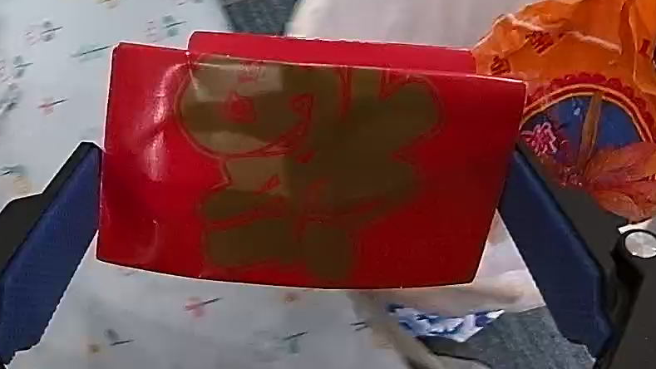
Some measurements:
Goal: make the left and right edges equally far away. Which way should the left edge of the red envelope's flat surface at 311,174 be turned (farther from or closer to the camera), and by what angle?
turn it 1 degree farther from the camera
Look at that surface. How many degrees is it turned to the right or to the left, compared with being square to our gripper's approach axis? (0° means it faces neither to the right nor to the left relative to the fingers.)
2 degrees left
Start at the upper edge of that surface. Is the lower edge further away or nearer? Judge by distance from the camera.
further away
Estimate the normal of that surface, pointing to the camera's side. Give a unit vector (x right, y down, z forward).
[0.04, 0.40, -0.91]
